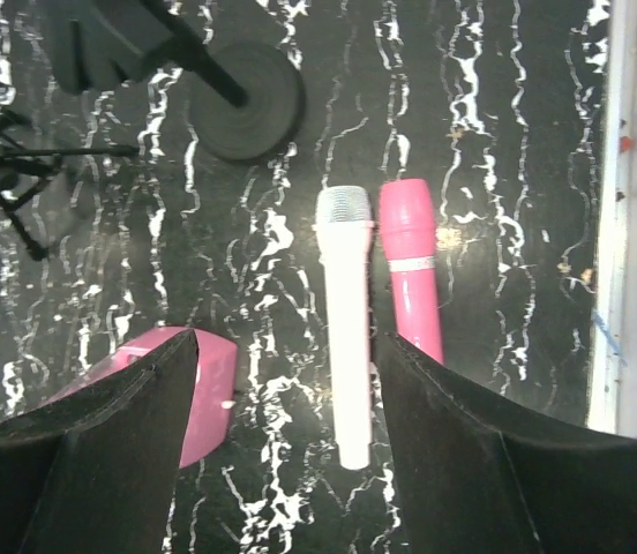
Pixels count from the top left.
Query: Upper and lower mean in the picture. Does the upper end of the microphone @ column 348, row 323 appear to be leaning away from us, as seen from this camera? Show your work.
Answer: Ends: upper column 340, row 186; lower column 355, row 469
Axis, lower to upper (right, down, forward): [-0.06, -0.99, -0.10]
Result: Nope
